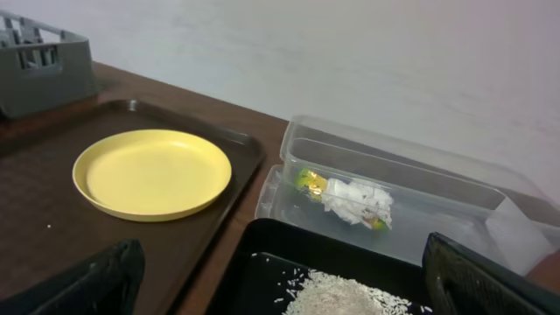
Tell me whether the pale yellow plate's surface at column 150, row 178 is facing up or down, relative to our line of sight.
Up.
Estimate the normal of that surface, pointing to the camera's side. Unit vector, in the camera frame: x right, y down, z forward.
(0.21, -0.83, -0.51)
